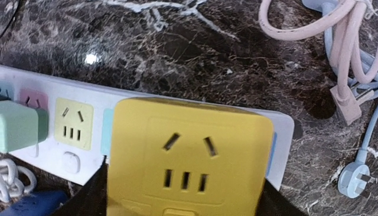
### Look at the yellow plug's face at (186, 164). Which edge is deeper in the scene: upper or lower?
The lower edge

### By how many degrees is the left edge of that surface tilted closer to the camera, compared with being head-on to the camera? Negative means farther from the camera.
0

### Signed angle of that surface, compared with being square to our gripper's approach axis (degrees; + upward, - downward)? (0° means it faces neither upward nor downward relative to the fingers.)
30

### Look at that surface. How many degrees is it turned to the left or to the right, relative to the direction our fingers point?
0 degrees

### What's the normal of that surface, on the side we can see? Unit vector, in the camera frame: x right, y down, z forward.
[0.01, 0.09, -1.00]

